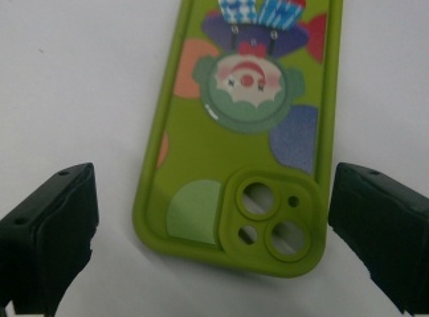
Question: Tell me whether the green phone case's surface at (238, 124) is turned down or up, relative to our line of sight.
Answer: Up

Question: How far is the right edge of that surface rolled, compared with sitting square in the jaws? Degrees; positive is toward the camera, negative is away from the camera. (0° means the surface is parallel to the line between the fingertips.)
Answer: 4

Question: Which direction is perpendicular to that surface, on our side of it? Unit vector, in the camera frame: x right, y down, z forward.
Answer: (0.03, -0.24, -0.97)

